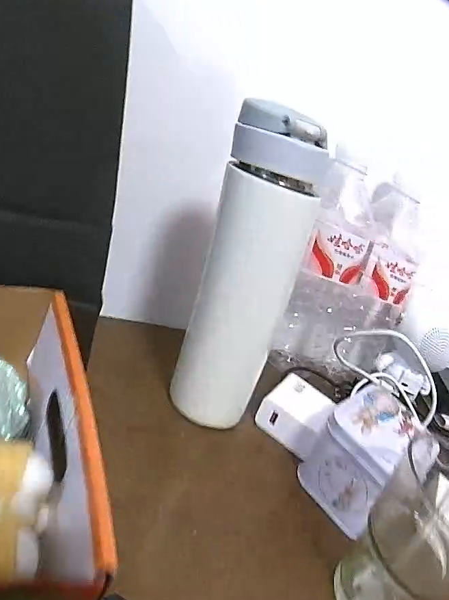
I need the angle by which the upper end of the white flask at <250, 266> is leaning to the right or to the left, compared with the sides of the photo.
15 degrees to the right
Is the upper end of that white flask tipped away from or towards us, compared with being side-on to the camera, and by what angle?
18 degrees towards us
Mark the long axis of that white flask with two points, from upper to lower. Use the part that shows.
<285, 106> and <199, 424>
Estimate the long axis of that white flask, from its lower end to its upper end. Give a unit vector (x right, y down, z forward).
x=0.29, y=-0.89, z=-0.36
